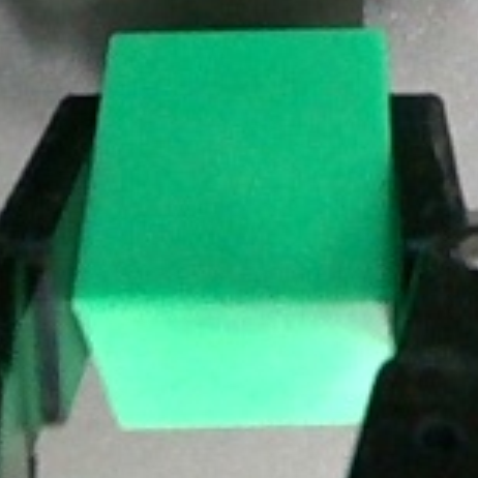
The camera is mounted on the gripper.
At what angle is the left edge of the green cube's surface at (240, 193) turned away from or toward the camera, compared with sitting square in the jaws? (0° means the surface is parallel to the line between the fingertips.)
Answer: 2° toward the camera
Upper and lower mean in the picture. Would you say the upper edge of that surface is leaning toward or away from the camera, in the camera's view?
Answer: away from the camera
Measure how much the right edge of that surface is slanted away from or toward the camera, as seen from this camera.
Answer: 3° toward the camera
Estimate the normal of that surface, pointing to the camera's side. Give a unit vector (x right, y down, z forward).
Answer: [-0.04, -0.43, -0.90]
